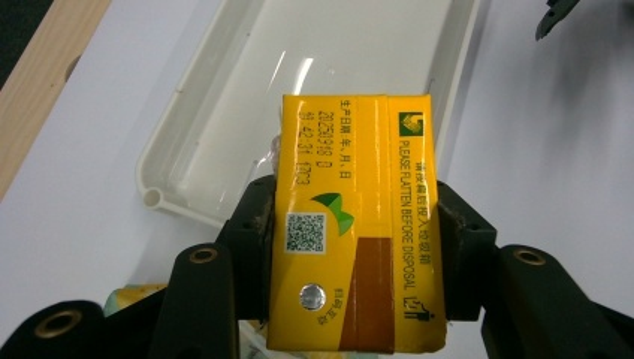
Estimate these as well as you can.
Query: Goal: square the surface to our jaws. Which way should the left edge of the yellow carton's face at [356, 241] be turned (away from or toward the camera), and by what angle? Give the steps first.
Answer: Normal (right, down, forward): [-0.03, -0.29, -0.96]
Line between the fingertips: [1.00, 0.00, 0.00]
Result: Turn it toward the camera by 2 deg.
